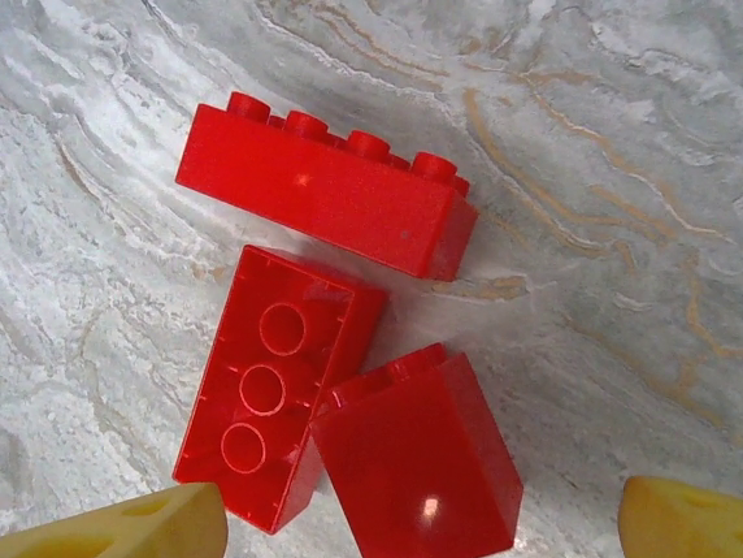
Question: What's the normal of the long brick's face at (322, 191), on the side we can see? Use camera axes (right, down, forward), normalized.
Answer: (-0.36, -0.01, -0.93)

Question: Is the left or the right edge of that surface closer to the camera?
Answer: right

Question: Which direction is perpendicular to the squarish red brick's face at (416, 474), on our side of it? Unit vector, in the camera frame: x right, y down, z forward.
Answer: (-0.34, -0.04, -0.94)

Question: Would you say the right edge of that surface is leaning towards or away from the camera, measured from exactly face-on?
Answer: towards

